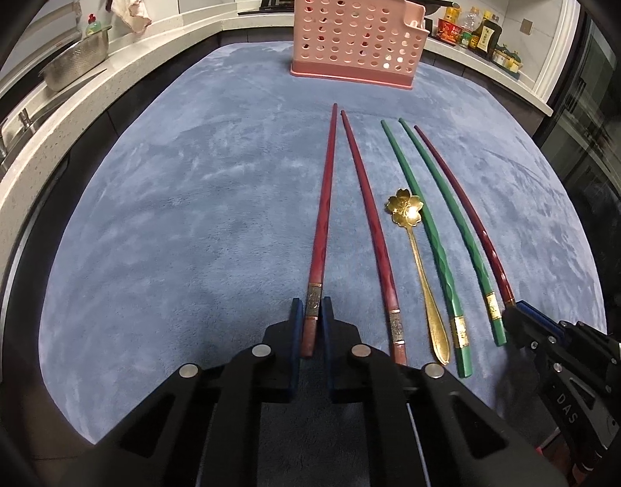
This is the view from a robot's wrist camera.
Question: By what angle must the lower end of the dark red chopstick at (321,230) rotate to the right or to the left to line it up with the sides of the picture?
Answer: turn it right by 6°

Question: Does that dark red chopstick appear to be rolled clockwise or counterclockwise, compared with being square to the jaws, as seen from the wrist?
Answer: CW

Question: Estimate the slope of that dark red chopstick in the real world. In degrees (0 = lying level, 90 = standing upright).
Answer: 0°

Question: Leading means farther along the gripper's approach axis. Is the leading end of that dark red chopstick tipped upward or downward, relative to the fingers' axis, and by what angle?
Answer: up by 45°

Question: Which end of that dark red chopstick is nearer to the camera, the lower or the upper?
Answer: lower

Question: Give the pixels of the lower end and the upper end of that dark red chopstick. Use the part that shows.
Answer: (306,357) and (335,103)

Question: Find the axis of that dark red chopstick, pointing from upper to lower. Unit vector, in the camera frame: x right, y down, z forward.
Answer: [-0.12, 0.87, -0.48]

